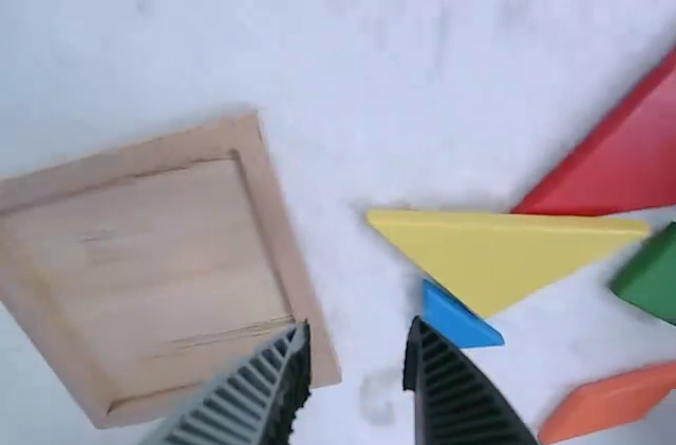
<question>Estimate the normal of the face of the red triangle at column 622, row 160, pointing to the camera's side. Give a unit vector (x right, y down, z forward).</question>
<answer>x=0.04, y=0.52, z=-0.85</answer>
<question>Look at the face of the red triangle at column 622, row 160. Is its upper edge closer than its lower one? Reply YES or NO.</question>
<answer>YES</answer>
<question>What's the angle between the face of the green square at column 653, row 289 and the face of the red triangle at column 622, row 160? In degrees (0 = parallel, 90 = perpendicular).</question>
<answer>6°.</answer>
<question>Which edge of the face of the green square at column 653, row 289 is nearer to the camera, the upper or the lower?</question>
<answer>Upper.</answer>
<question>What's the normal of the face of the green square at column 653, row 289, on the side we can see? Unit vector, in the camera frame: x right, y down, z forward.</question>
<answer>x=-0.04, y=0.46, z=-0.89</answer>
